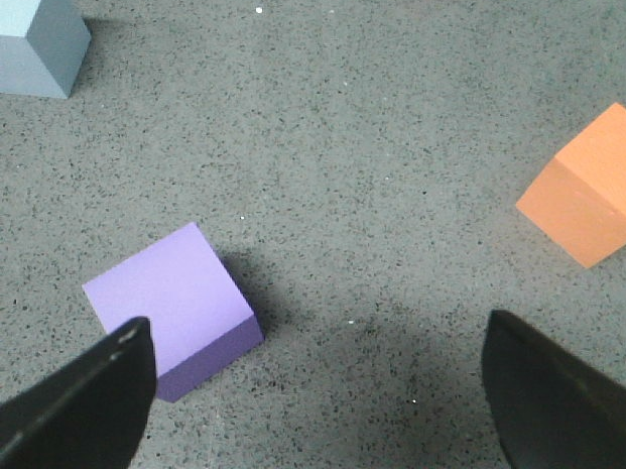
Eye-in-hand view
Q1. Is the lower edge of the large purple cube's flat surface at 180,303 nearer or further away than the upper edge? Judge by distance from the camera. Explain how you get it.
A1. Normal (right, down, forward): x=0.02, y=-0.38, z=-0.92
Result: nearer

